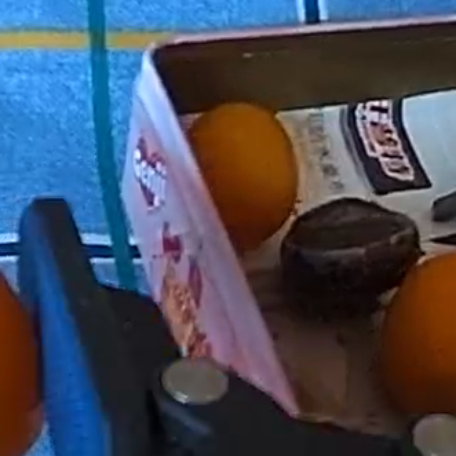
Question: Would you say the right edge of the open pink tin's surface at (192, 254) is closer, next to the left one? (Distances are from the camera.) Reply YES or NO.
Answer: YES

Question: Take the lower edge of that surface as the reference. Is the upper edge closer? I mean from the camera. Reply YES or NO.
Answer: YES

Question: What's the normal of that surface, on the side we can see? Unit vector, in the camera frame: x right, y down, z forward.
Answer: x=-0.93, y=0.07, z=-0.37

